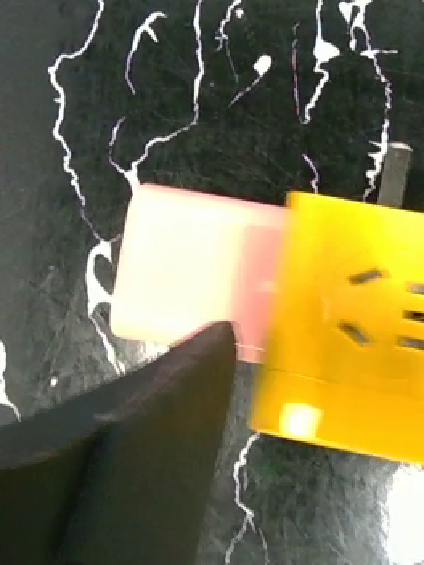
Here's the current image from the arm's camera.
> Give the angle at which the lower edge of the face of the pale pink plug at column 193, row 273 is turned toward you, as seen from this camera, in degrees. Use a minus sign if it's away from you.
-1
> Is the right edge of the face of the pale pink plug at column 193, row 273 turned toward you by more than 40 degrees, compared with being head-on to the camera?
no
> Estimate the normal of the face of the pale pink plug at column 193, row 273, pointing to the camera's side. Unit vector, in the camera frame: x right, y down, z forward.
[-0.23, 0.03, -0.97]
